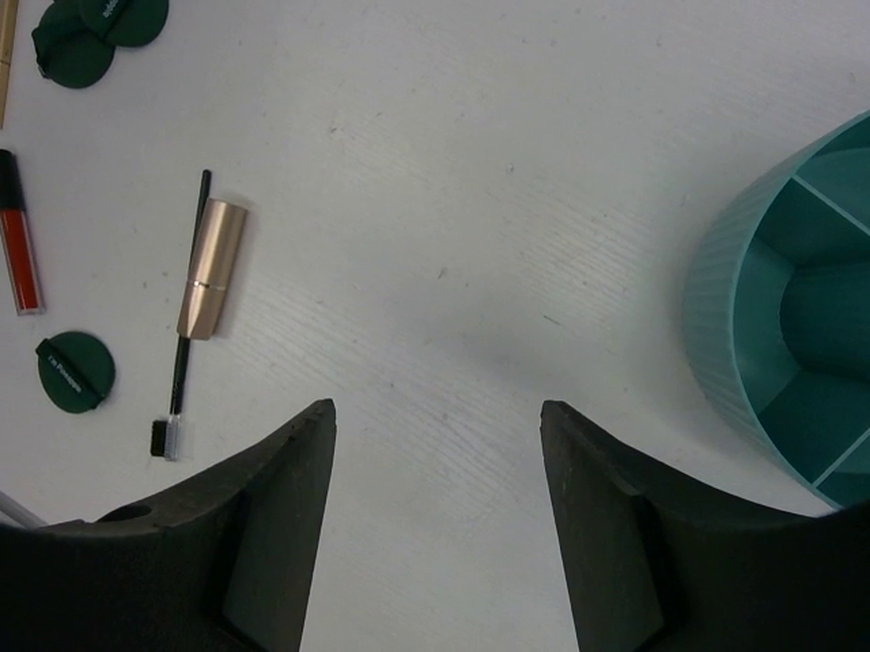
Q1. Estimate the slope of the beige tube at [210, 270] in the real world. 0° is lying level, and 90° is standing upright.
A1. 1°

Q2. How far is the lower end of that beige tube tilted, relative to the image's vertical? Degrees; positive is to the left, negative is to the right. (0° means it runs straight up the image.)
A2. 13

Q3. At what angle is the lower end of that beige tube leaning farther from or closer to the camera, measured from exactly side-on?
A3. 4° farther from the camera

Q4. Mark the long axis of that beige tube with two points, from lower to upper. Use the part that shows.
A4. [194, 339] and [225, 202]

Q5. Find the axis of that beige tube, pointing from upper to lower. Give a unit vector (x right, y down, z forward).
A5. x=-0.25, y=0.97, z=0.07

